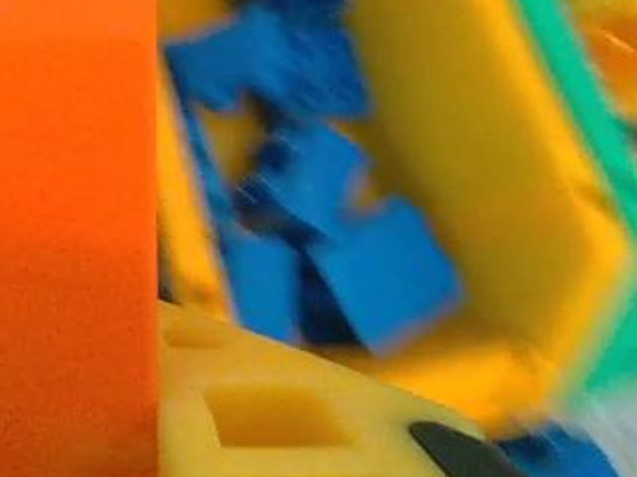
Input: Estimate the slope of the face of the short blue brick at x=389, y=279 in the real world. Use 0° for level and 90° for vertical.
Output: 1°
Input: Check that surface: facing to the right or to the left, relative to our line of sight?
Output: Right
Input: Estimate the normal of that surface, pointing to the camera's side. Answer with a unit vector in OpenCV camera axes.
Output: (0.51, -0.12, -0.85)
